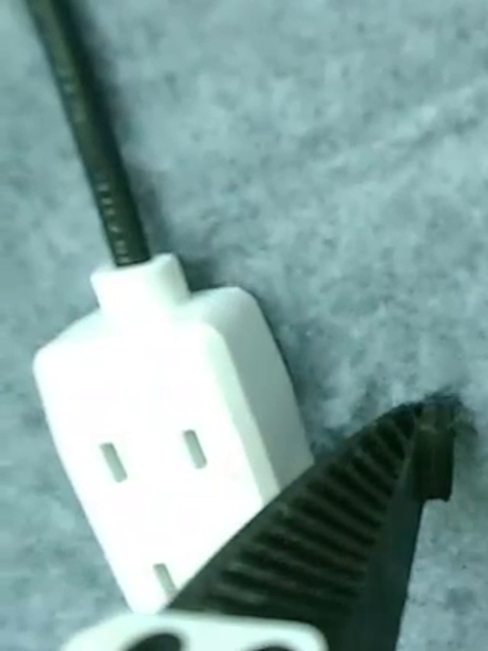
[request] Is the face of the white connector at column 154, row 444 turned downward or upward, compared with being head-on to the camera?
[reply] Down
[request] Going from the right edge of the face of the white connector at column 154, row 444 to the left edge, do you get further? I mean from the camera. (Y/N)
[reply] Y
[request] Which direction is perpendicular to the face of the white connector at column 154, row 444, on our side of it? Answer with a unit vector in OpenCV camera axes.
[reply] (-0.32, 0.41, -0.85)
